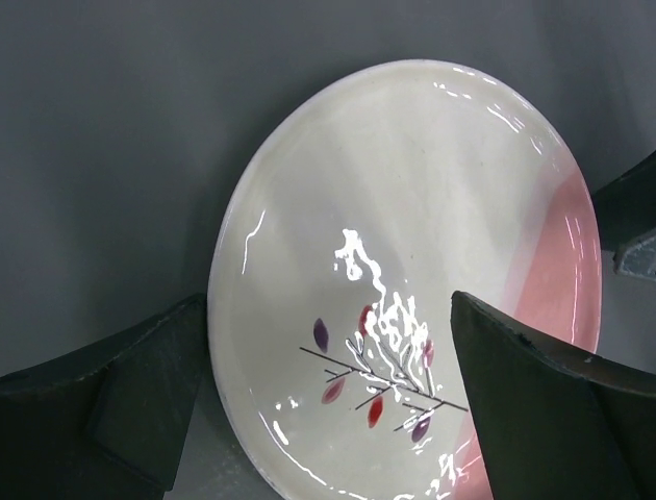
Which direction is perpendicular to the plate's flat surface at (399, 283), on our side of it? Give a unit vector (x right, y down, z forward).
[0.41, 0.02, -0.91]
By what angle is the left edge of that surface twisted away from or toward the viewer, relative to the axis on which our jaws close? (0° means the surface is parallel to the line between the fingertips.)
26 deg toward
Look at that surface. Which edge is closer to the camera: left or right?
Left
